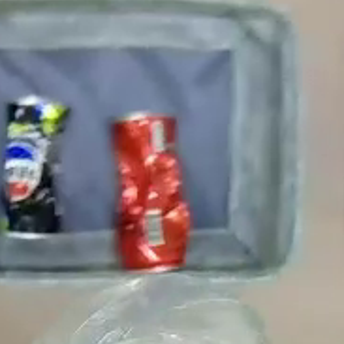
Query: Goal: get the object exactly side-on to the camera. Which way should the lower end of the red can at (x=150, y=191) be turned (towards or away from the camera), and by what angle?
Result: Turn it towards the camera by 5 deg
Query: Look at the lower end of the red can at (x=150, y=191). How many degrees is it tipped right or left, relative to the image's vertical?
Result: Right by 6 deg
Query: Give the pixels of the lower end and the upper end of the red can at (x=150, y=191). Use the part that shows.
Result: (x=158, y=269) and (x=141, y=113)
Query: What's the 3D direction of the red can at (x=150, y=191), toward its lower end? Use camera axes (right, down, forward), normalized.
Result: x=0.10, y=0.99, z=0.05
